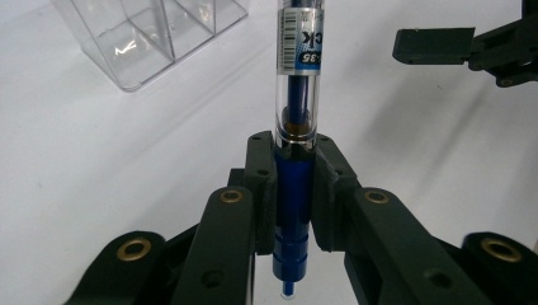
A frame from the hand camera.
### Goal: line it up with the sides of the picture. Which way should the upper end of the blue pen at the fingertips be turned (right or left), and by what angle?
turn it left by 3°

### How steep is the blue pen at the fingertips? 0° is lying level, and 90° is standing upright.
32°

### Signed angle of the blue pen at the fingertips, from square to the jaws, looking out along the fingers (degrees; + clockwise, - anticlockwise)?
2

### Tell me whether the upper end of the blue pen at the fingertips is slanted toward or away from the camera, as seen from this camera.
toward

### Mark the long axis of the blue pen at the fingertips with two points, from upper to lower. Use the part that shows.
[301, 0] and [288, 298]

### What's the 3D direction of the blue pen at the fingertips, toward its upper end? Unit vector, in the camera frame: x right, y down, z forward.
x=0.03, y=-0.98, z=-0.18

